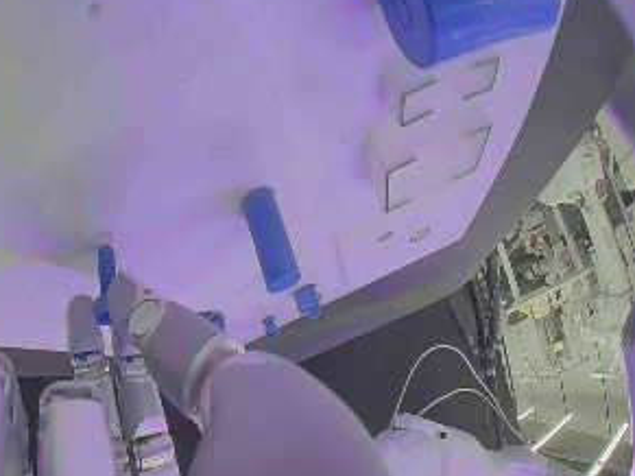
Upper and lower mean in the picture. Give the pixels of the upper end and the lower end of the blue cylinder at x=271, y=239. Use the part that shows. x=253, y=190 and x=288, y=288
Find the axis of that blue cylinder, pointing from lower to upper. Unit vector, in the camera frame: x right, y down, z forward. x=-0.38, y=-0.79, z=0.48
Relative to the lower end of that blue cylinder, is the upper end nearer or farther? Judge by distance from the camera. Farther
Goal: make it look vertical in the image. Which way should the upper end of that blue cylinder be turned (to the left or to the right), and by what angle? Turn it 19 degrees to the right
